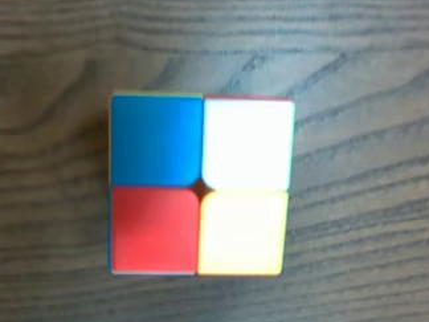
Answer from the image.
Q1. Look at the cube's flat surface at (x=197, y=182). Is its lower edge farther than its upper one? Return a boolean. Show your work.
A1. Normal (right, down, forward): (0.12, 0.10, -0.99)
Result: True

